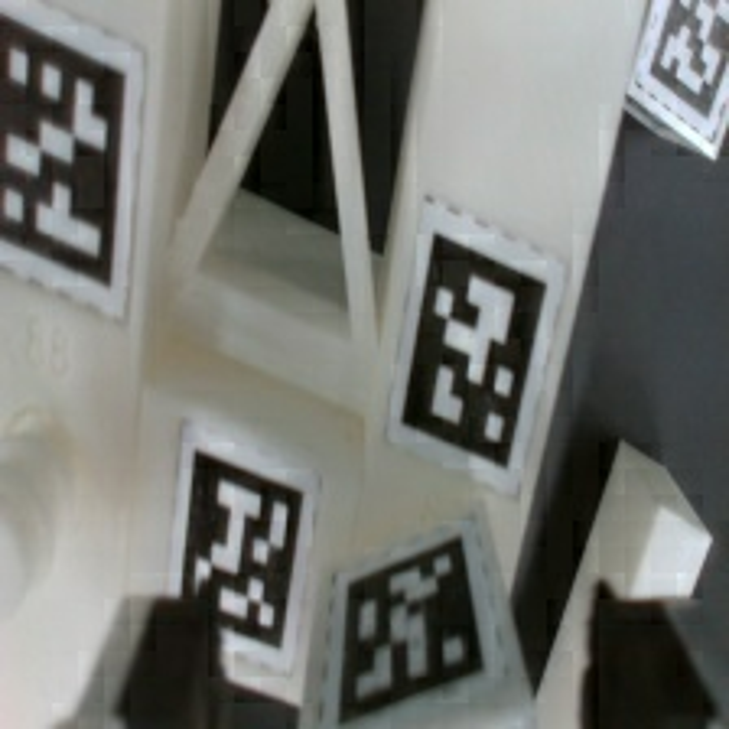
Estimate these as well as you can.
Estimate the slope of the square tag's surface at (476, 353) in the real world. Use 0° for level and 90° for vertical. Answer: 3°
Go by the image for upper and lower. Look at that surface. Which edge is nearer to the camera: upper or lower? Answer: the upper edge
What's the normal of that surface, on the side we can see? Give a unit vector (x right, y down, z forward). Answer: [-0.01, 0.31, -0.95]
